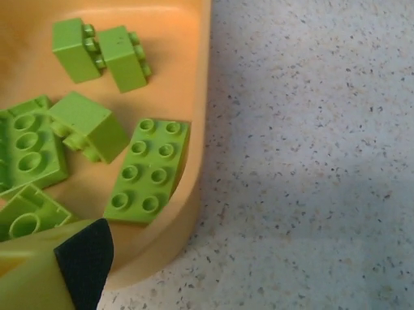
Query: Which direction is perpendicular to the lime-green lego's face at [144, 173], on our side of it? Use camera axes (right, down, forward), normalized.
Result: [-0.08, -0.49, -0.87]
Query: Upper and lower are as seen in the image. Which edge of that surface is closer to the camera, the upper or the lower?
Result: lower
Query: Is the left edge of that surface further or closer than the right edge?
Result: further
